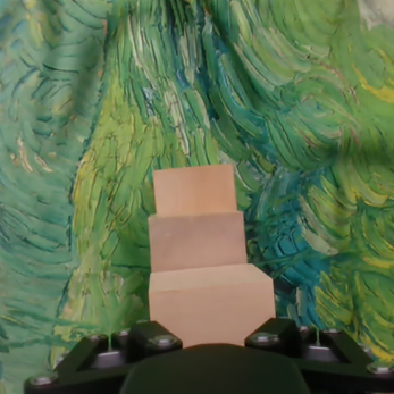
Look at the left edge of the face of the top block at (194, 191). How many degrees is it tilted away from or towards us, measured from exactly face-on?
1° towards
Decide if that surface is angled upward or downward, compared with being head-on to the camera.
up
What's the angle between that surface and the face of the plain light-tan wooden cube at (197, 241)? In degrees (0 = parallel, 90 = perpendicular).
5°
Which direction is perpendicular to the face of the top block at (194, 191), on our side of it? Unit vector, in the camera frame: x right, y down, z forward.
x=0.02, y=-0.16, z=-0.99
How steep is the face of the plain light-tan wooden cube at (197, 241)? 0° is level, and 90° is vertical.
6°
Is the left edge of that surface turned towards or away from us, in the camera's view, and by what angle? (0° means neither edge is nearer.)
0°
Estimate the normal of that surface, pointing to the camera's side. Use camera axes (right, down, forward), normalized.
x=0.00, y=-0.08, z=-1.00
